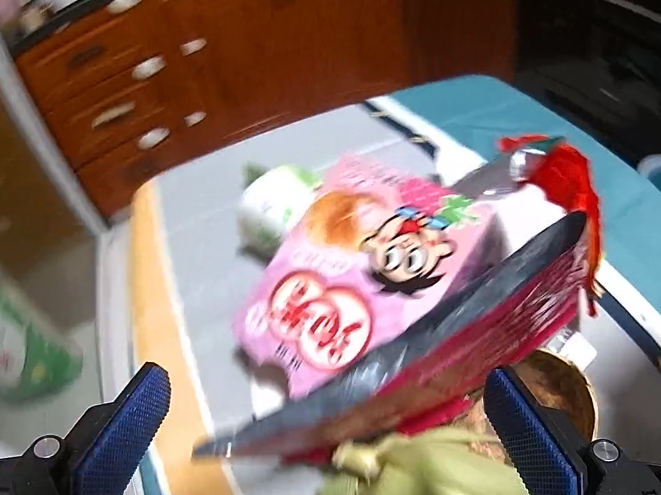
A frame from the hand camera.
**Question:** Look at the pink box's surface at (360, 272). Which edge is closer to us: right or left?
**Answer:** the right edge

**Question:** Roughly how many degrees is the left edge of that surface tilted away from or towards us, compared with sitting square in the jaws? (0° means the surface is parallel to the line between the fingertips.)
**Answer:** away from us by 30 degrees

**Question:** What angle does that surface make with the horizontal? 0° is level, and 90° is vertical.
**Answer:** 26 degrees

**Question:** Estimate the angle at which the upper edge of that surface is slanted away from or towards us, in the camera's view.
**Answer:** away from us by 20 degrees

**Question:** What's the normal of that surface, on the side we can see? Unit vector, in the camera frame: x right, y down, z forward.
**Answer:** (-0.47, -0.37, -0.80)

